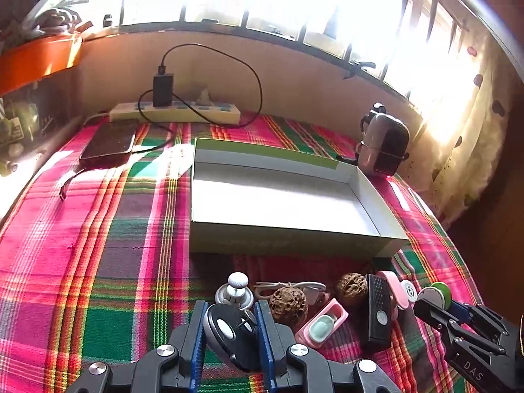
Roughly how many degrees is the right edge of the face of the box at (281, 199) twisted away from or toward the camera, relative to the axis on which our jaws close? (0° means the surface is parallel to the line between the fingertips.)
9° away

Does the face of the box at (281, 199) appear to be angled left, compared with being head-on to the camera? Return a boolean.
false

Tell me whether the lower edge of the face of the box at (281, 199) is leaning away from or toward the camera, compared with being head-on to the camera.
toward

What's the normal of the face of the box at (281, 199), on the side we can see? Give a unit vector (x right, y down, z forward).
(0.27, -0.76, -0.59)

